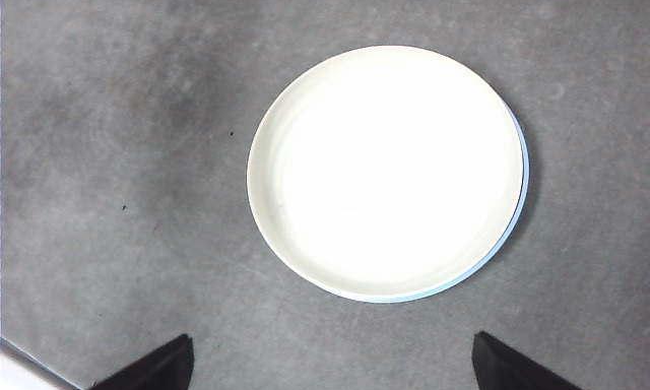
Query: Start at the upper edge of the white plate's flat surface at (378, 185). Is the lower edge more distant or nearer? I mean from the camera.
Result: nearer
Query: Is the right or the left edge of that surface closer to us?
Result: right
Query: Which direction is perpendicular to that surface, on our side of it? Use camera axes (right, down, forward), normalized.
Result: [-0.24, -0.38, -0.90]
